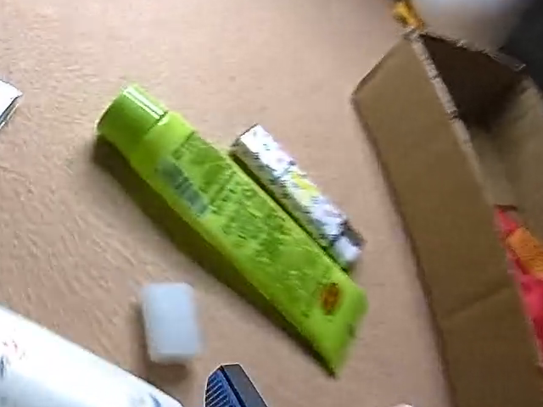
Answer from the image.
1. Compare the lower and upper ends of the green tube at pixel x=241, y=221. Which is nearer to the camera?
upper
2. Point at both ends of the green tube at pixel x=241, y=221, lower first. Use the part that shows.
x=360, y=349 and x=114, y=100
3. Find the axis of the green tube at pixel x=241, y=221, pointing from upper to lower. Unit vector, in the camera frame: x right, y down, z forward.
(0.69, 0.69, 0.23)
